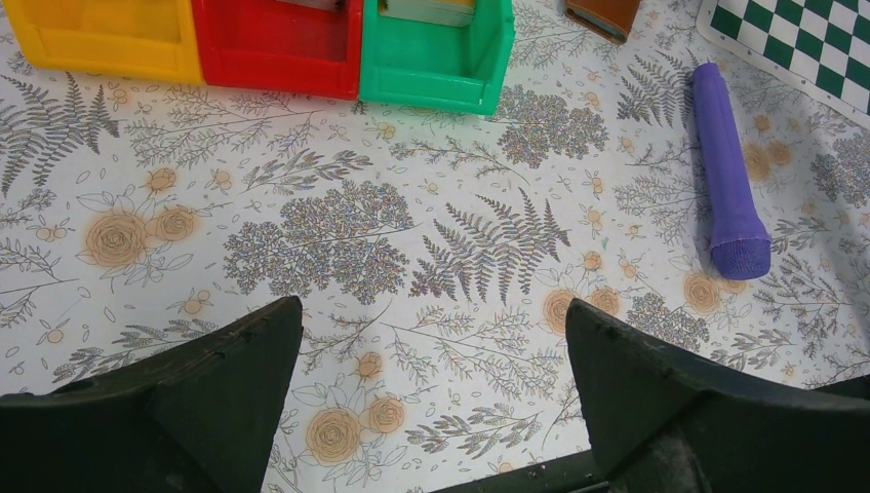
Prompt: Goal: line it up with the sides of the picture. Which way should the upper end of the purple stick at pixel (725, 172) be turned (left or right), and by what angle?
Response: turn it 12° right

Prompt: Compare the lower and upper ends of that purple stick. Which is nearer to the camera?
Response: lower

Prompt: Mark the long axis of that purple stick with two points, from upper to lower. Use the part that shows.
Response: (702, 65) and (748, 278)

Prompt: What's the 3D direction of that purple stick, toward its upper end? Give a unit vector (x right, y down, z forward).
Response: [0.05, -0.93, 0.37]

